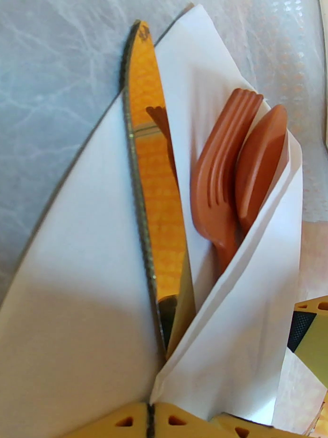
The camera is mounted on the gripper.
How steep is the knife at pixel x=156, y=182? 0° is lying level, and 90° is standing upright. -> 2°
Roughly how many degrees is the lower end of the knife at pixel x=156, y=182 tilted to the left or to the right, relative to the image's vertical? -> 8° to the right
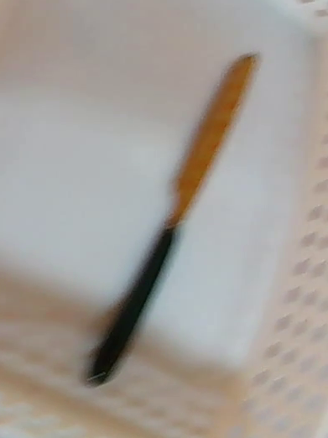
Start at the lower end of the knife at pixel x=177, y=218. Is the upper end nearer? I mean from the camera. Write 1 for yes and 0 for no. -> 0
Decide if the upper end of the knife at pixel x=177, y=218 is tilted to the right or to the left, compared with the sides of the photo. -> to the right
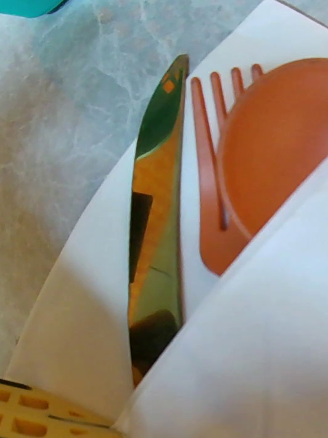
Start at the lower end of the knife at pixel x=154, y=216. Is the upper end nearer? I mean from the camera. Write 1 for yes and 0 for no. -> 0
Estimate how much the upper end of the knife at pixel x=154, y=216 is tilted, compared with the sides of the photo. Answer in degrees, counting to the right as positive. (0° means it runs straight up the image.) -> 3
